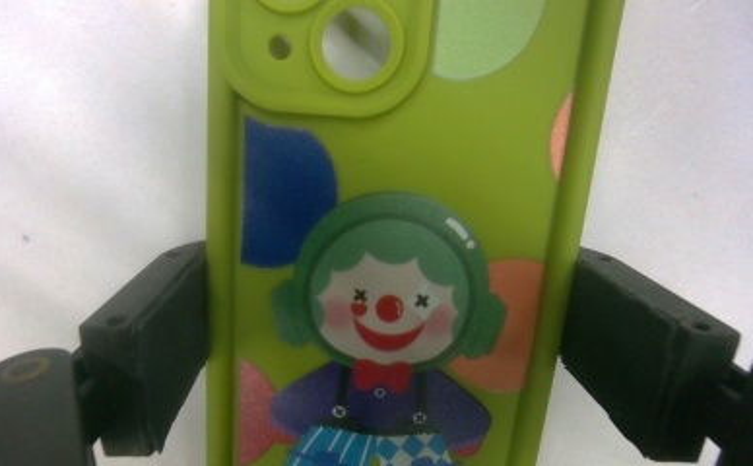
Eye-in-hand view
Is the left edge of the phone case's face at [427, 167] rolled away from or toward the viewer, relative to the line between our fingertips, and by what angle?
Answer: 1 deg away from the viewer.
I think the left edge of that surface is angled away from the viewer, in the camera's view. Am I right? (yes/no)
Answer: No.
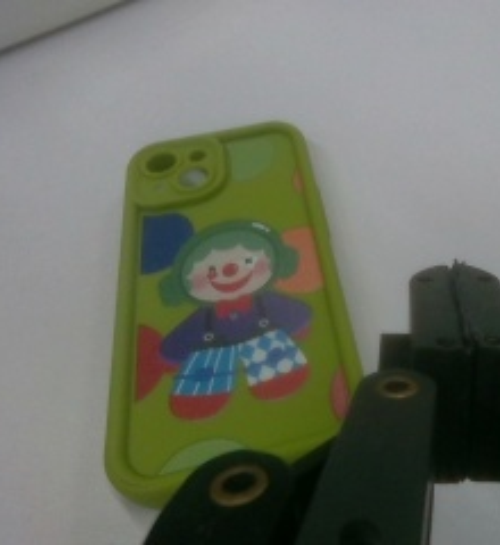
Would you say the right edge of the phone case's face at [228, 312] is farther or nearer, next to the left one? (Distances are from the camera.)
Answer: Nearer.
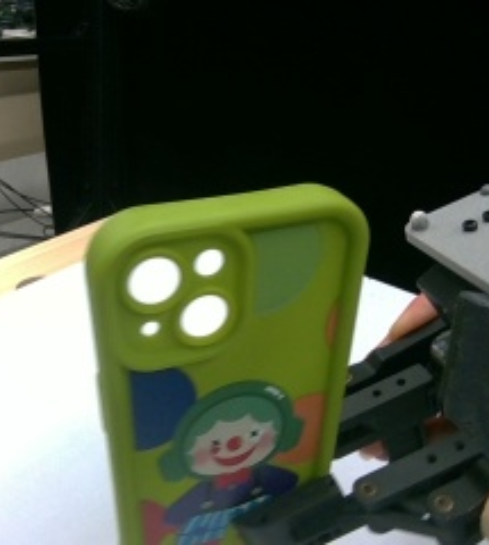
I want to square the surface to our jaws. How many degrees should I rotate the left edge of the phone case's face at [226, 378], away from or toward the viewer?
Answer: Turn it 16 deg away from the viewer.
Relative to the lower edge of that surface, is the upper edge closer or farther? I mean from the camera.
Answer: Closer.
